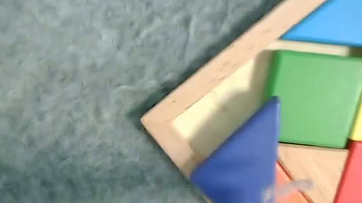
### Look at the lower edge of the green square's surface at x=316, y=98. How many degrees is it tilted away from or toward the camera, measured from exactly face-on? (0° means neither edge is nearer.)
7° away.

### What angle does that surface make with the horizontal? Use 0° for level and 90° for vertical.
2°.

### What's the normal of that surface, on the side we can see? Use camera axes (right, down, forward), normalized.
(0.04, 0.10, -0.99)

